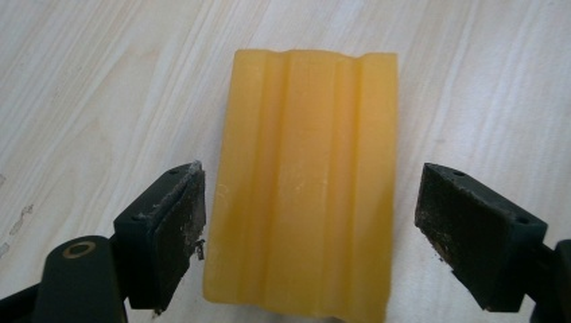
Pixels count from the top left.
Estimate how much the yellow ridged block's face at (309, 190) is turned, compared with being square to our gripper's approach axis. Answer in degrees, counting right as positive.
-7

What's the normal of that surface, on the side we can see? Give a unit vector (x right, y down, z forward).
x=-0.11, y=-0.20, z=-0.97

